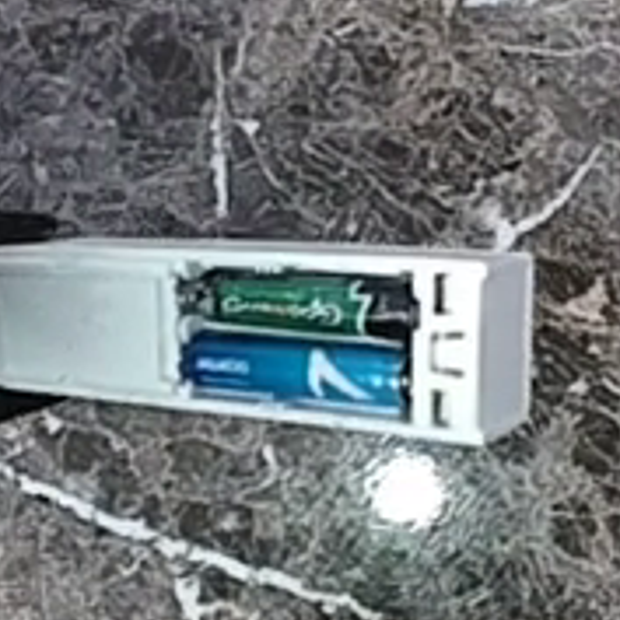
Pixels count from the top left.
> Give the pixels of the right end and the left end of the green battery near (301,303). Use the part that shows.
(418,314) and (183,293)
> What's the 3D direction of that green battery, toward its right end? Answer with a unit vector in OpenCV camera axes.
[0.88, 0.08, -0.47]
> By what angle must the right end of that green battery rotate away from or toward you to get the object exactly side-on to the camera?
turn it 29° away from me
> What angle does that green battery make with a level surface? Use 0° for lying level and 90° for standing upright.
1°
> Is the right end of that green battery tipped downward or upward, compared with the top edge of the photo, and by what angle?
5° downward
